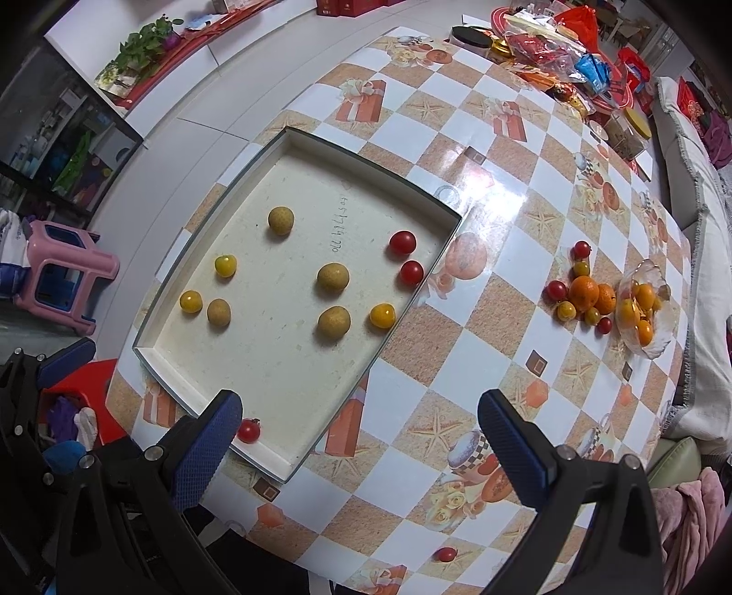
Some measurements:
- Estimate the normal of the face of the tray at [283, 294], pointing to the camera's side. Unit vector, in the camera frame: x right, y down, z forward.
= x=0.01, y=-0.15, z=-0.99
